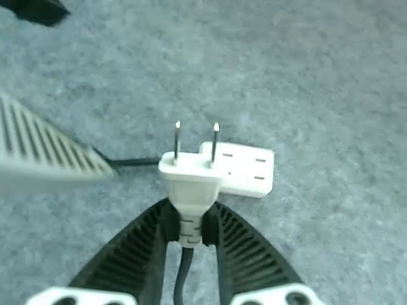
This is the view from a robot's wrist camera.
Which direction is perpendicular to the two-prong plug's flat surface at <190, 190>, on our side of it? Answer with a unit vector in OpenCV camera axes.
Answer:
x=-0.02, y=0.65, z=-0.76
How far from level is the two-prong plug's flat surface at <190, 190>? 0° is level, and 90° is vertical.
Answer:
61 degrees
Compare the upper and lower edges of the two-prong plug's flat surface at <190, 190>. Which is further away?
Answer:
Lower
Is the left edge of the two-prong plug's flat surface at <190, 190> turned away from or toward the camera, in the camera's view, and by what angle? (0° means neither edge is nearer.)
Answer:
4 degrees away
